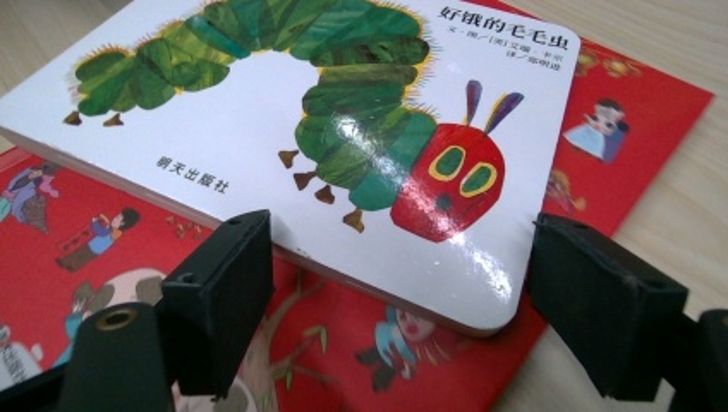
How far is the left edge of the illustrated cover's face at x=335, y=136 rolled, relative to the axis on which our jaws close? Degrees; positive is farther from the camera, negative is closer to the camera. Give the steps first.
Normal (right, down, forward): [-0.01, -0.48, -0.88]
Line between the fingertips: [1.00, 0.01, 0.01]
Result: 1
